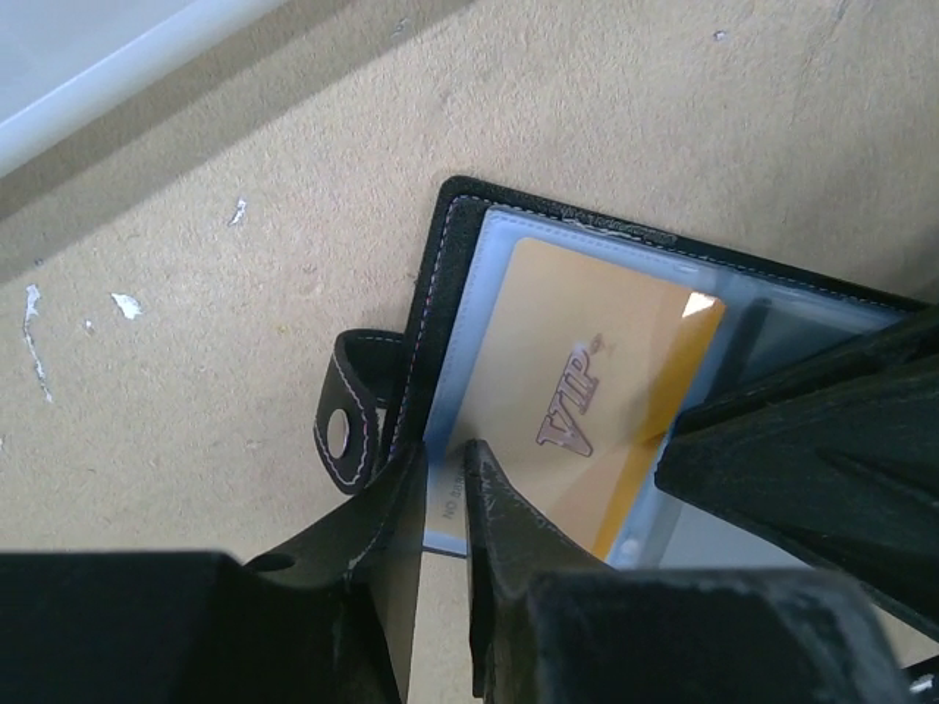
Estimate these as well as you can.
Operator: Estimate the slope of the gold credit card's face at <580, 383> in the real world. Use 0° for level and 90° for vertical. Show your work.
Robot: Normal (right, down, forward): x=0.04, y=0.31, z=-0.95
Up: x=0.07, y=0.34, z=-0.94
Result: 2 degrees
